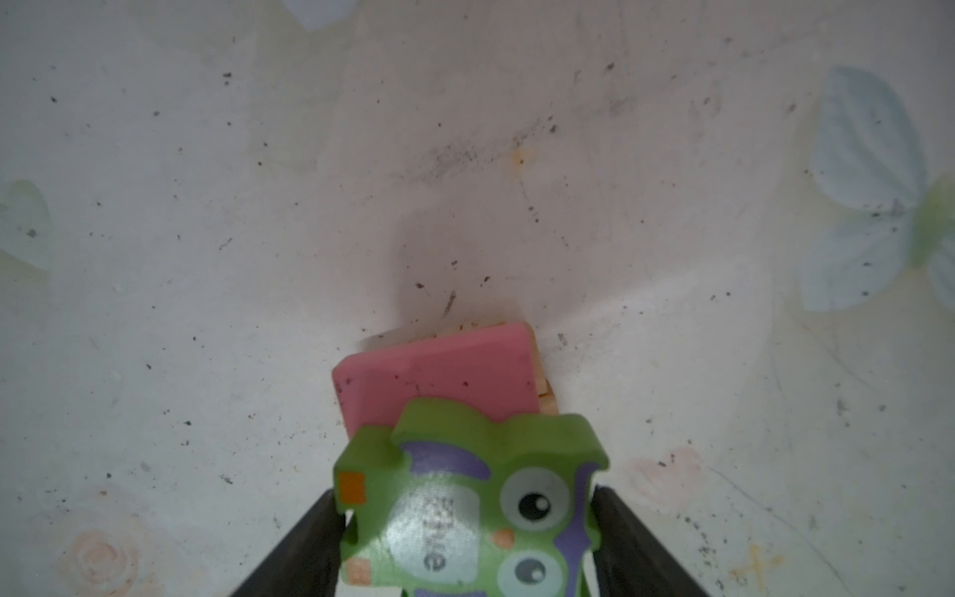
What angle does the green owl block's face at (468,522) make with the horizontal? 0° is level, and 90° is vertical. 3 degrees.
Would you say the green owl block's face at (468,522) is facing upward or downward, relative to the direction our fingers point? Up.
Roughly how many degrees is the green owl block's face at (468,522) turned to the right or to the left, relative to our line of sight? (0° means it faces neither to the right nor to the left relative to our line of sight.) Left by 2 degrees.
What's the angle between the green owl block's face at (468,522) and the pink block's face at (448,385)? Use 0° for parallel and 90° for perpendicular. 0 degrees.
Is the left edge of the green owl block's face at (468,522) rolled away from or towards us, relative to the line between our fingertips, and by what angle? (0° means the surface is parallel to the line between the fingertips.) Away by 2 degrees.
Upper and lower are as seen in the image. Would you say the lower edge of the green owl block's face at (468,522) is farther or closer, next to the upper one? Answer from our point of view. Farther.
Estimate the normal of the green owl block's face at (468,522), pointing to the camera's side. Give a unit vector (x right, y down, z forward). x=0.00, y=0.11, z=-0.99
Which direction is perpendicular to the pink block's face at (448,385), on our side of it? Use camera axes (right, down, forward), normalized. x=-0.01, y=0.12, z=-0.99
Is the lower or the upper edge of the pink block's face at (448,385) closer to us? Upper.
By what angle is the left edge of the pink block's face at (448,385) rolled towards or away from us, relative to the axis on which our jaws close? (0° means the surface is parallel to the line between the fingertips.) Away by 2 degrees.
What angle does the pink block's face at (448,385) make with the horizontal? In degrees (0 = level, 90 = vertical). 3 degrees.
